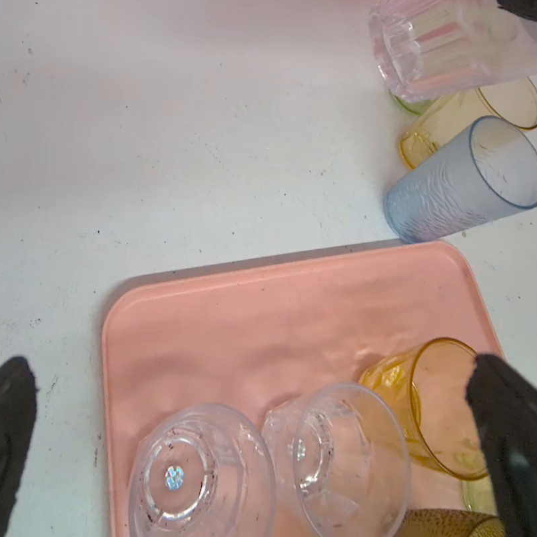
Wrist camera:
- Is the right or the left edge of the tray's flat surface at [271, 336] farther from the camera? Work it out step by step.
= Normal (right, down, forward): (0.37, -0.24, -0.90)
Result: The right edge
